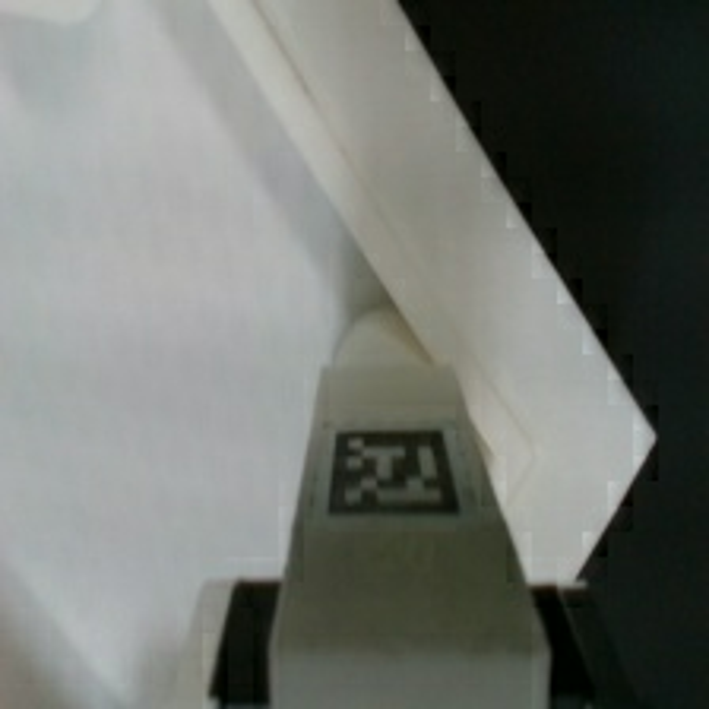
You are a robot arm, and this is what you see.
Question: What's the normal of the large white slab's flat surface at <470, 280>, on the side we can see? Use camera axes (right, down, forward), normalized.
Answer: (-0.04, 0.26, -0.96)

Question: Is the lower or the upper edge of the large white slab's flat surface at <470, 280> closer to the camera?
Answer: upper

